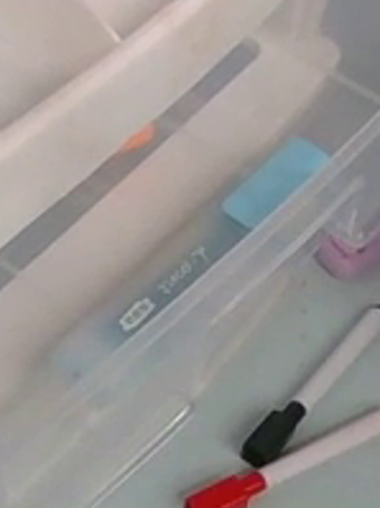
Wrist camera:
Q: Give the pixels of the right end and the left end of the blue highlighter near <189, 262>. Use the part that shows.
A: <319, 145> and <64, 375>
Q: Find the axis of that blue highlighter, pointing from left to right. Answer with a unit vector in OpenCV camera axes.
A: [0.67, -0.60, 0.43]
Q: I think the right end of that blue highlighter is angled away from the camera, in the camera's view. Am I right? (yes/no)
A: Yes
